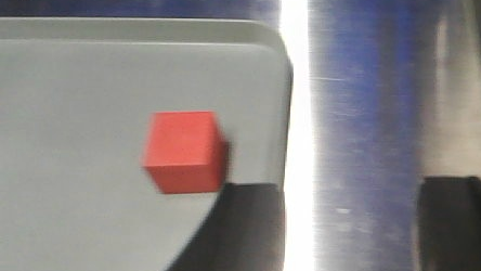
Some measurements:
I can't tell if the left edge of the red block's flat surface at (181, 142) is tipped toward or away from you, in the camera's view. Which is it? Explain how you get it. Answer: Normal (right, down, forward): [-0.10, -0.51, -0.85]
Result: away
